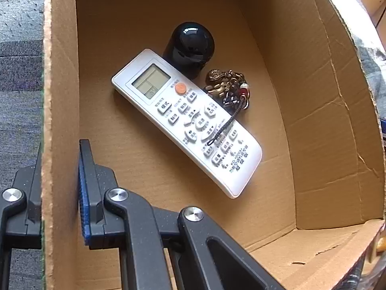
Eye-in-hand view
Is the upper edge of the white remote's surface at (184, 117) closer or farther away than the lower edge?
farther away
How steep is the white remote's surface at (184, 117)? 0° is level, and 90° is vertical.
6°
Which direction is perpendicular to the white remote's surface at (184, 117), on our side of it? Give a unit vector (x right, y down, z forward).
[0.32, -0.27, -0.91]
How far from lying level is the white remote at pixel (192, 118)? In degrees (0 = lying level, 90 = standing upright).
6°
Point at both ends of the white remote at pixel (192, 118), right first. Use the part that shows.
(253, 179) and (126, 61)
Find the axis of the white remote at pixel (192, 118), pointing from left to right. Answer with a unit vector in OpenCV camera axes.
[0.73, 0.68, 0.05]
